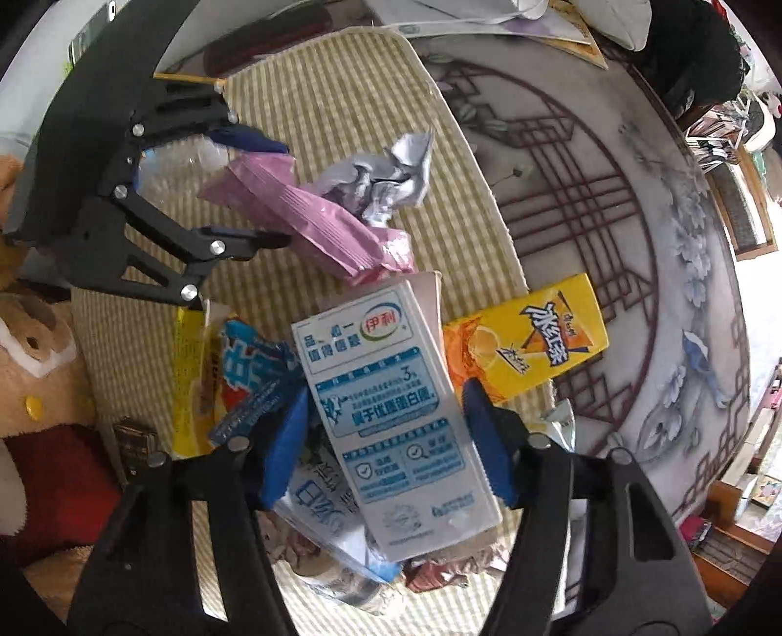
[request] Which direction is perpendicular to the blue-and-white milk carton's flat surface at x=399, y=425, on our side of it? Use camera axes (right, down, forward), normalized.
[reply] (-0.04, -0.13, -0.99)
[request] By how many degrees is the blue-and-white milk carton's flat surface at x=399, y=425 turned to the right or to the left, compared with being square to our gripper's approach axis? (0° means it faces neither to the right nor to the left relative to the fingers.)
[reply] 3 deg left
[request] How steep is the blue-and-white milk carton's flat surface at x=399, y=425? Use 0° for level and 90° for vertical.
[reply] 5 deg
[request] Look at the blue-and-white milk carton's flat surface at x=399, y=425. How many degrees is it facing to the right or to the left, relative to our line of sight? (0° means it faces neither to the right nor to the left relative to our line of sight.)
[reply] 1 deg left
